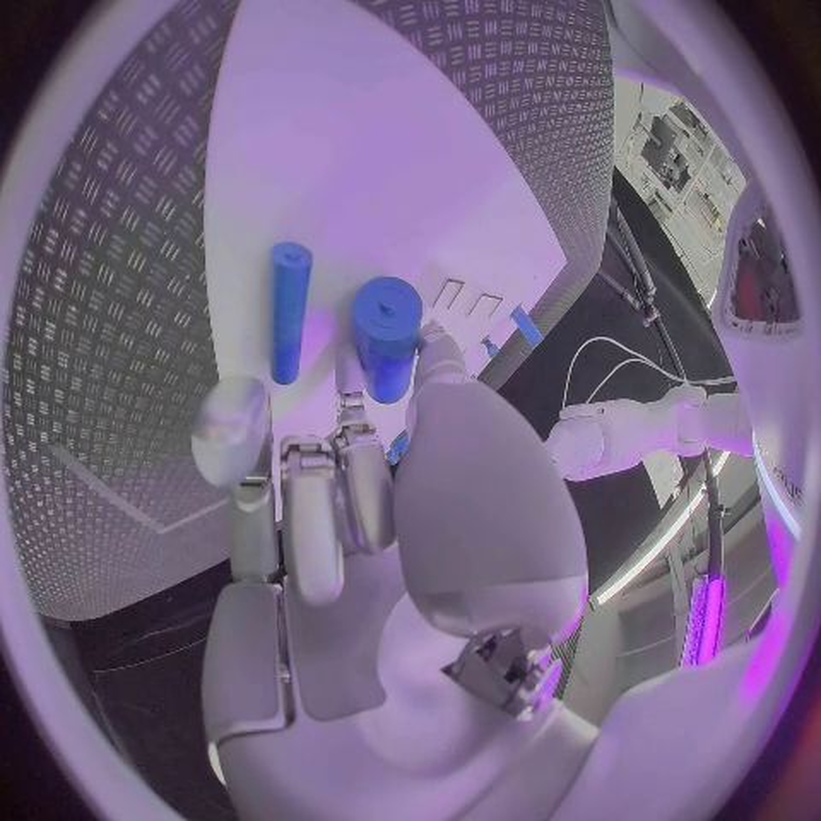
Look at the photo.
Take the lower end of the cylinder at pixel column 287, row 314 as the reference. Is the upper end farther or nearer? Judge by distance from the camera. nearer
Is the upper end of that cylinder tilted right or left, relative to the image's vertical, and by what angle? 5° right
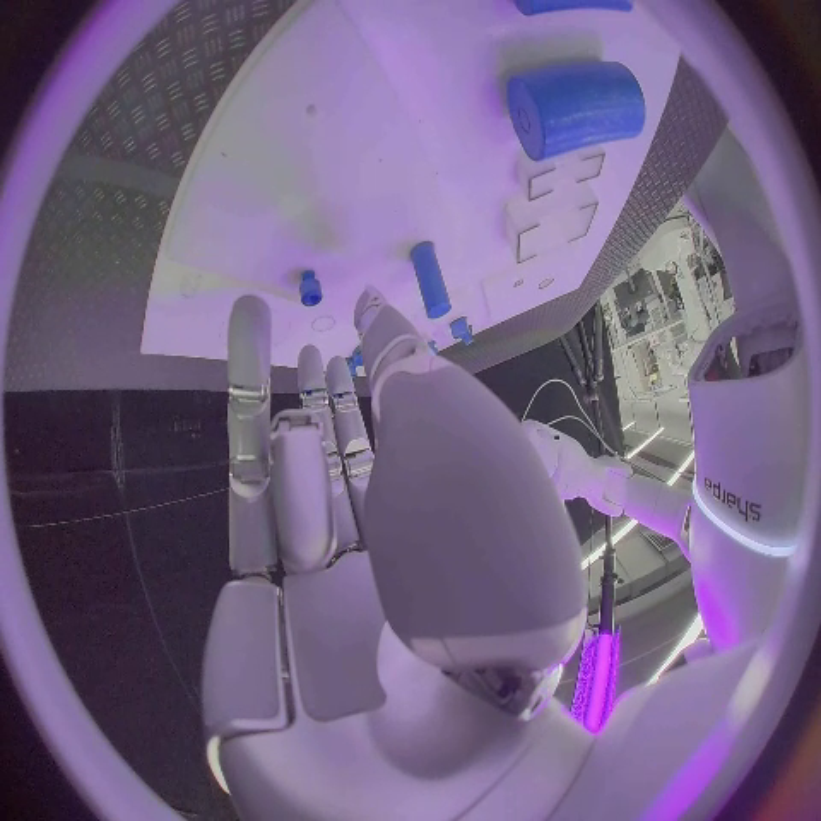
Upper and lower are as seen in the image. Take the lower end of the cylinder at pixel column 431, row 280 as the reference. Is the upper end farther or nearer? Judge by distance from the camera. farther
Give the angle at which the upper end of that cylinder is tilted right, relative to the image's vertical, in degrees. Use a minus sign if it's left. -18
